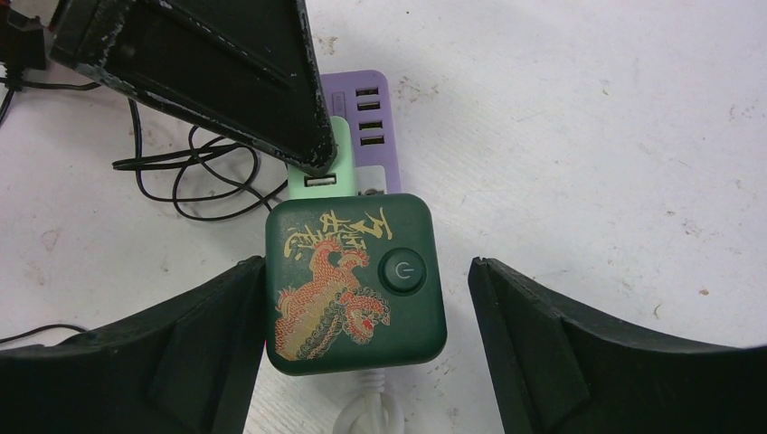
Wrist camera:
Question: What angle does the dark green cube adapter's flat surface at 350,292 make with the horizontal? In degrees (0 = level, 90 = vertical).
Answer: 4°.

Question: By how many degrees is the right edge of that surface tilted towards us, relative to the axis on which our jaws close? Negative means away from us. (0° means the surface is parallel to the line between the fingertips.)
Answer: -3

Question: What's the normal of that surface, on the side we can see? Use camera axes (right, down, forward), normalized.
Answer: (0.07, -0.31, -0.95)

